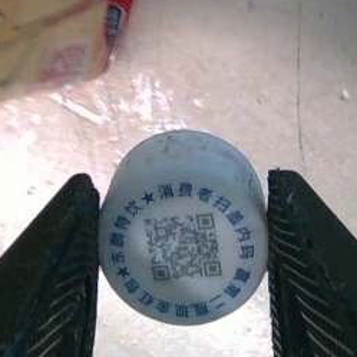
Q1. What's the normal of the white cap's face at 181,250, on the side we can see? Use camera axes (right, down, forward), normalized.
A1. x=-0.01, y=0.49, z=-0.87

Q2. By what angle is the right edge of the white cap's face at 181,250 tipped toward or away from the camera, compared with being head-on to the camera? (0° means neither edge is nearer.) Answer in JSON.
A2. {"direction": "none", "degrees": 0}

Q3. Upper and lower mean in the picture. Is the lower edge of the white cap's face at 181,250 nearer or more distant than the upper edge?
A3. more distant

